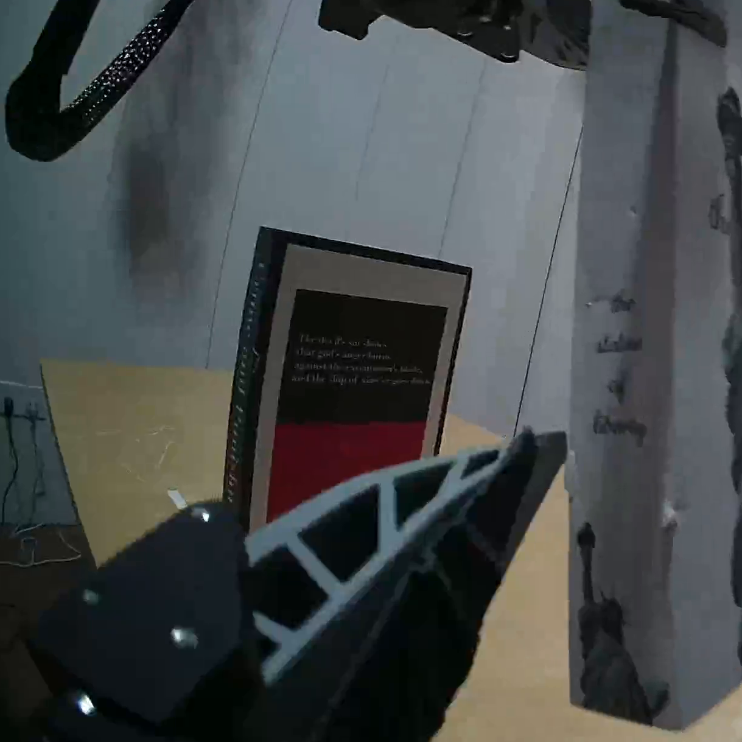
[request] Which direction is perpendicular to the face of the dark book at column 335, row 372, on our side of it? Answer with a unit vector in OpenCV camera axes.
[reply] [0.44, 0.25, -0.87]
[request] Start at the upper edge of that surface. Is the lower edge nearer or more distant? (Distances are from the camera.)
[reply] More distant
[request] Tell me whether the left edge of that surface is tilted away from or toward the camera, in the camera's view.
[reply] Toward
